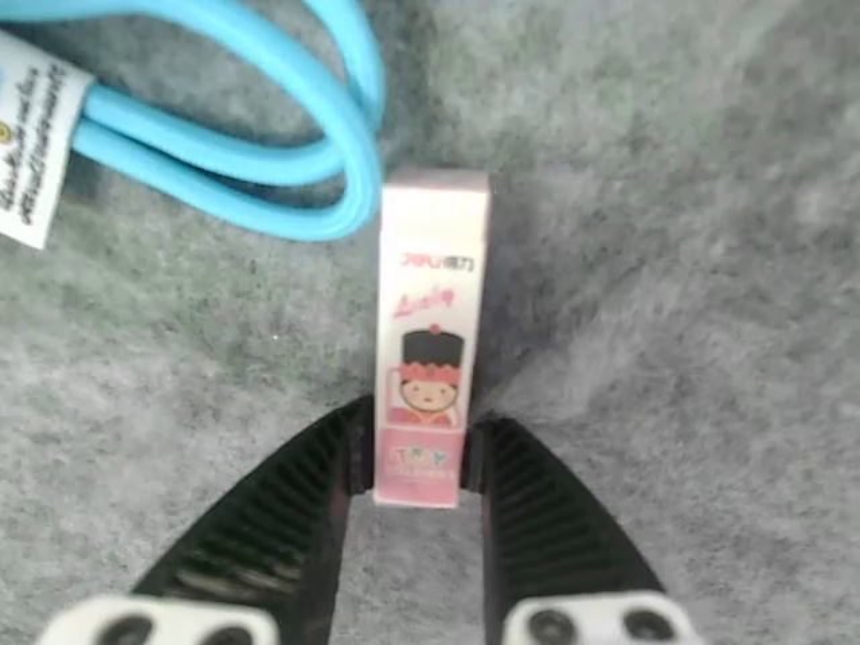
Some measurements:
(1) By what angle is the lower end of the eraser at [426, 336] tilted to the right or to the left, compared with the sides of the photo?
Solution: Left by 4°
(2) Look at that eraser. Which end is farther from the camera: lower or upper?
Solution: Lower
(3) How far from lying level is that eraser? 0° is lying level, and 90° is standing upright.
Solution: 6°
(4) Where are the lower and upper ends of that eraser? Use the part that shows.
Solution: [415, 506] and [436, 168]
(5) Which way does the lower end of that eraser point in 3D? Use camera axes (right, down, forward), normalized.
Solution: (-0.06, 0.84, 0.54)
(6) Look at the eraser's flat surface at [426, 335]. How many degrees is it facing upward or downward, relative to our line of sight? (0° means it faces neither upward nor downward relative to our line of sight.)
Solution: Down by 33°
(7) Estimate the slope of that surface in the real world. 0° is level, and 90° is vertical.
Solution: 8°
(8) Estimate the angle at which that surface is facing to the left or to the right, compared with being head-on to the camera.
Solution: Left by 12°
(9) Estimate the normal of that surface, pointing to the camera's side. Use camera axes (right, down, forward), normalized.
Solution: (-0.17, 0.52, -0.84)
